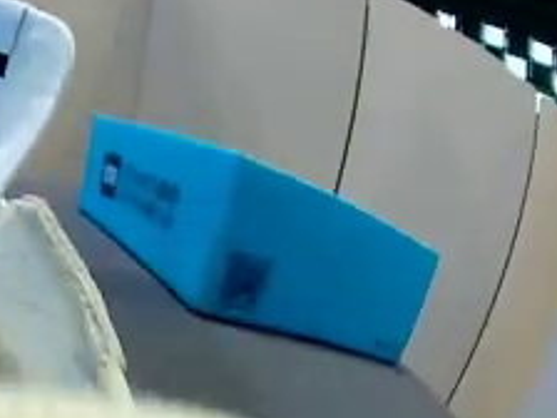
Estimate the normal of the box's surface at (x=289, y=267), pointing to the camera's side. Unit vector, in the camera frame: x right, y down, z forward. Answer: (0.57, 0.25, -0.78)
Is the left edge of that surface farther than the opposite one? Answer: no
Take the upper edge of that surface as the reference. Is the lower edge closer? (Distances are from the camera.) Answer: no
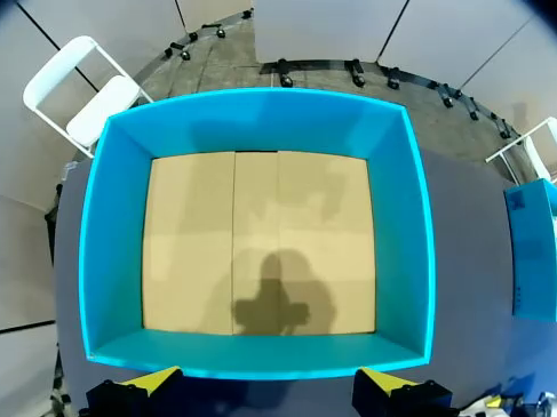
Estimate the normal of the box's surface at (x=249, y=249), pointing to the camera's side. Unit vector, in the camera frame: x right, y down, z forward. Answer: (0.04, -0.29, -0.96)
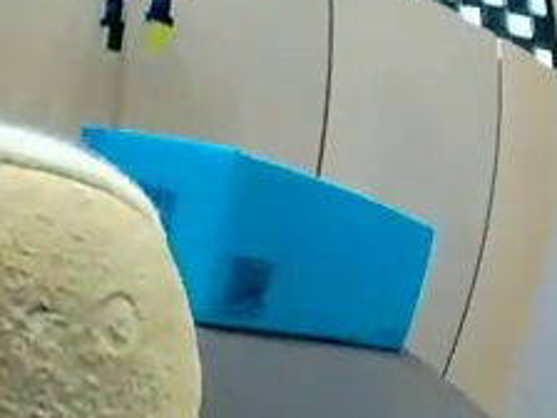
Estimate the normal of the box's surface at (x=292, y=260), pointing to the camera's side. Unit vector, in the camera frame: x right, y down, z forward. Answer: (0.62, 0.20, -0.76)
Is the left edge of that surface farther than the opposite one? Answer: no
